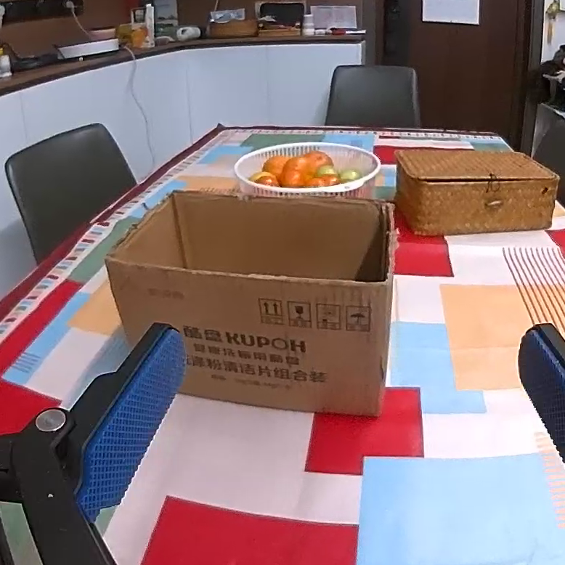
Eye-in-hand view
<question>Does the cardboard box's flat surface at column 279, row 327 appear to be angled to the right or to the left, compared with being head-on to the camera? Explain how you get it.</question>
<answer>Normal (right, down, forward): (-0.23, 0.57, -0.79)
Result: Left</answer>
